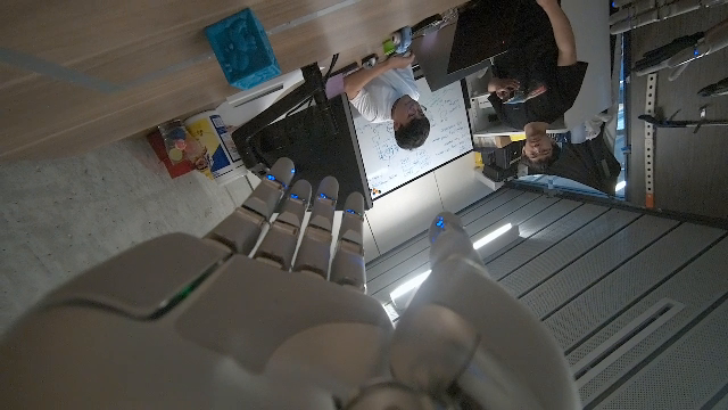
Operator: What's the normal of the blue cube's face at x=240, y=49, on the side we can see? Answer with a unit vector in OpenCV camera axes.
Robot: [0.12, 0.26, -0.96]
